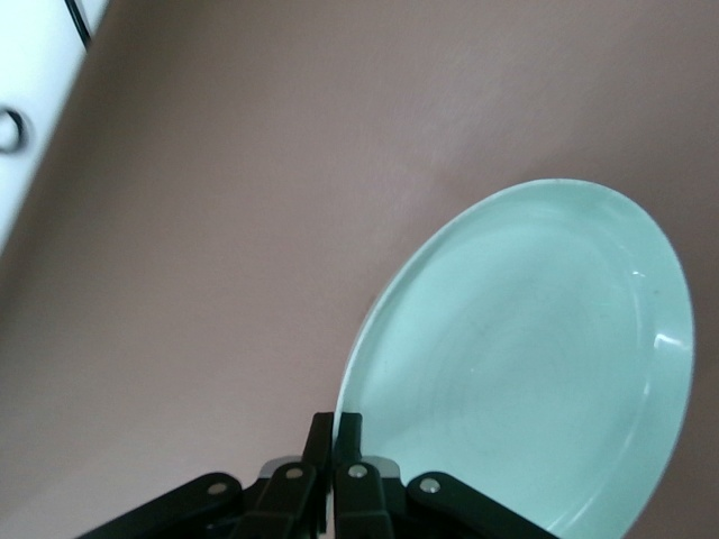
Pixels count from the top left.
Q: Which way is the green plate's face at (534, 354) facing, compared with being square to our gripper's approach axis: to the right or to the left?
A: right
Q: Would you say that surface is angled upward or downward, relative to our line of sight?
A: down
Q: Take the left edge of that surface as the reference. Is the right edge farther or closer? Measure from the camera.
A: farther
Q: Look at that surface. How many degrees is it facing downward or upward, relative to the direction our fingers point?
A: 8 degrees down
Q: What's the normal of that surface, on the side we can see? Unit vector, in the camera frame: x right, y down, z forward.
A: [0.29, 0.20, -0.94]
